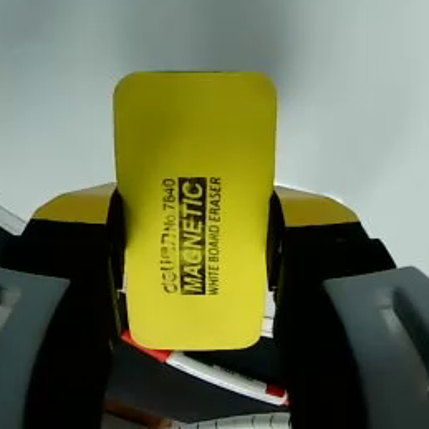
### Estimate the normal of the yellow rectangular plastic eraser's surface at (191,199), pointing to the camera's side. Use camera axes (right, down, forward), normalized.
x=0.05, y=0.34, z=-0.94

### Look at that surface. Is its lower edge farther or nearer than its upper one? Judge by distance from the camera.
Farther

